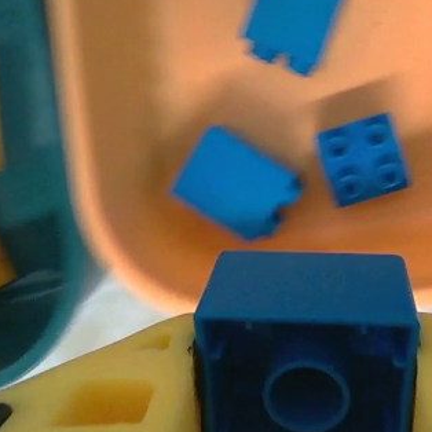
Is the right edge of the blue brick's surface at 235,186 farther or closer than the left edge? closer
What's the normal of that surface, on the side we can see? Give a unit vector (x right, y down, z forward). (-0.25, 0.11, -0.96)
